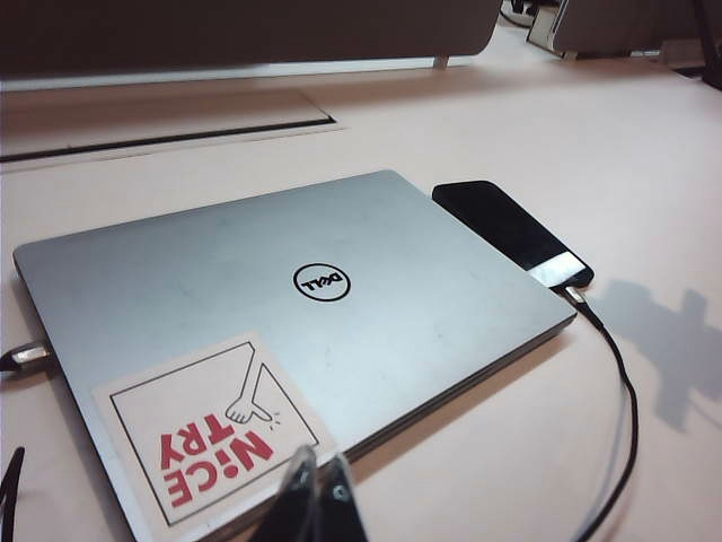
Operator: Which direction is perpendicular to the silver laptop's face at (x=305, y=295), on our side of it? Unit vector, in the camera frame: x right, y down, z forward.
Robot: (0.19, -0.77, -0.61)
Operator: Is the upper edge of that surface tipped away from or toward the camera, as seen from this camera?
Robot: Away
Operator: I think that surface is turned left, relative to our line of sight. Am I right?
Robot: No
